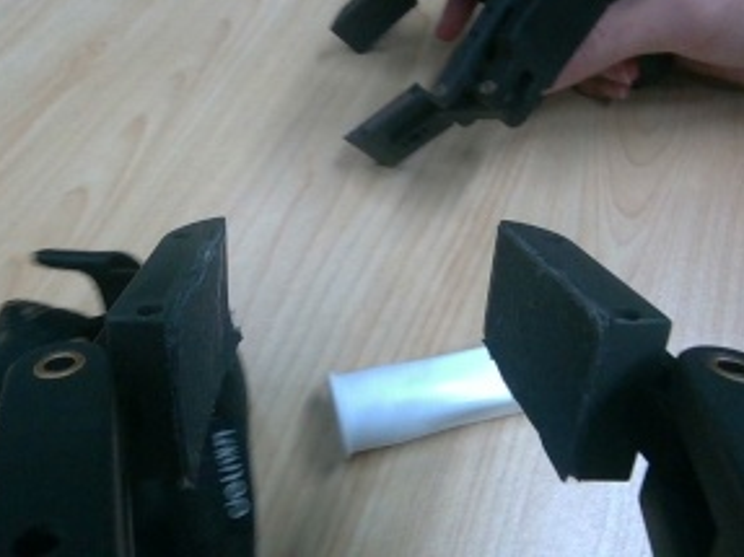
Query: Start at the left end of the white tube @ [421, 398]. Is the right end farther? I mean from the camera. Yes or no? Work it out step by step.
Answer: Ends: right [509, 376]; left [336, 419]
Axis, left to right (right, down, forward): x=0.95, y=-0.20, z=0.24
Result: yes
